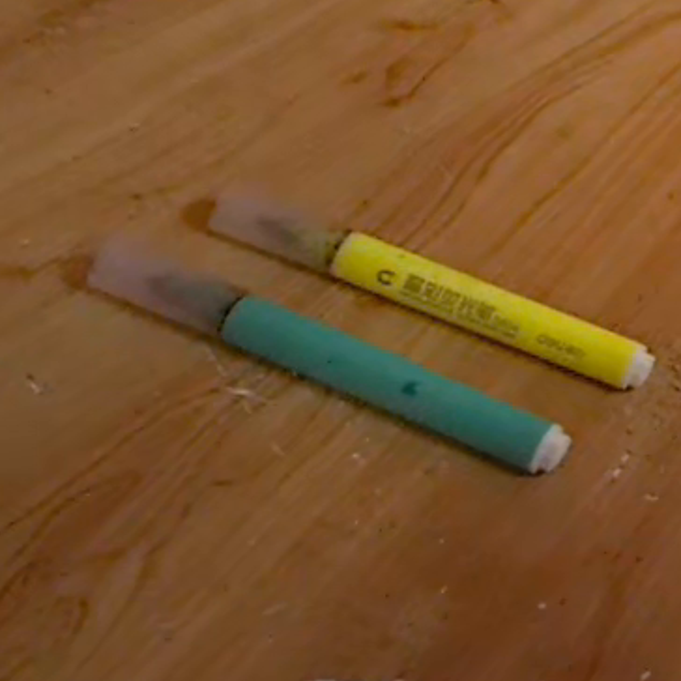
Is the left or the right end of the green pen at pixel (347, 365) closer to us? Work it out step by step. Ends: left (92, 257); right (563, 455)
Axis, right to left (right, down, forward): [-0.82, -0.45, 0.35]
Result: right
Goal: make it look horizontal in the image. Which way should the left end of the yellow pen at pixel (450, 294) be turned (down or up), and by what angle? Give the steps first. Ends: left (214, 203); right (650, 372)
Result: turn it down by 21°
